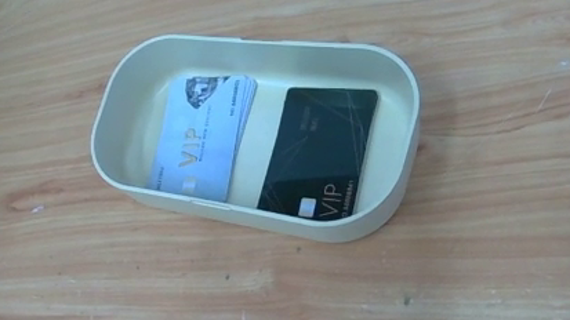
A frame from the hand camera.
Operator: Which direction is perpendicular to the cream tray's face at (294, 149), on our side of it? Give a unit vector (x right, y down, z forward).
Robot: [-0.25, -0.38, -0.89]
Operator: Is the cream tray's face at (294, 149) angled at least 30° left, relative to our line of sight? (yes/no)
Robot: no
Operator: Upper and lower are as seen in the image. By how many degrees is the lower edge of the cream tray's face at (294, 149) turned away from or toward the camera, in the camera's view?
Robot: toward the camera by 24°
